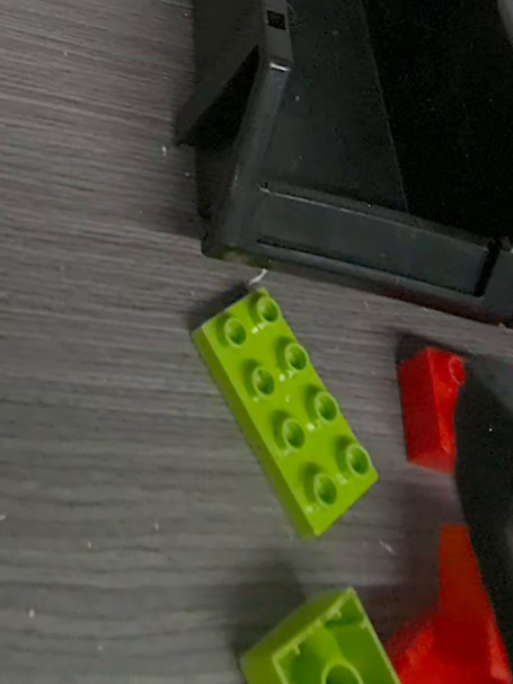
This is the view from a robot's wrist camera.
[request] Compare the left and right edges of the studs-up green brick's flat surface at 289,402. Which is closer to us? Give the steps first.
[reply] Normal (right, down, forward): x=0.38, y=-0.27, z=-0.89
Result: Left.
